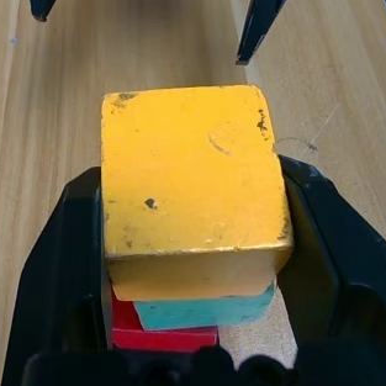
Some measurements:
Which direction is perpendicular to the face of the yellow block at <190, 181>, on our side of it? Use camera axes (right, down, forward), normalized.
[0.04, -0.42, -0.90]
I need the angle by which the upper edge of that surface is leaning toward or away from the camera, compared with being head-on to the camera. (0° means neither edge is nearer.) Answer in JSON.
{"direction": "away", "degrees": 26}
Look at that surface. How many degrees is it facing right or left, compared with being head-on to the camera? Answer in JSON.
{"direction": "right", "degrees": 2}
